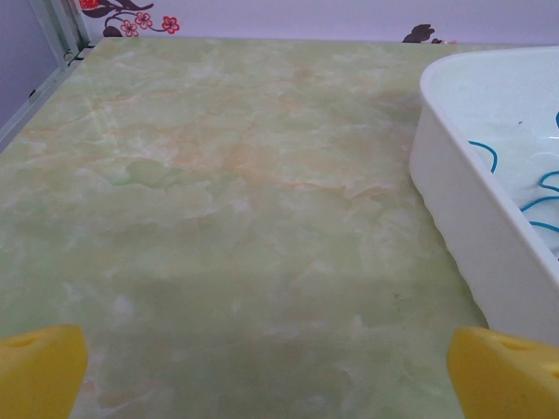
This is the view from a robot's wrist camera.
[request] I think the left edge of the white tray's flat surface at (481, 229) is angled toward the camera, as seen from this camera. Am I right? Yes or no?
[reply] No
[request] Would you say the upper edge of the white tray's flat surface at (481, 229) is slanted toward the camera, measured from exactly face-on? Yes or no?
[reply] Yes
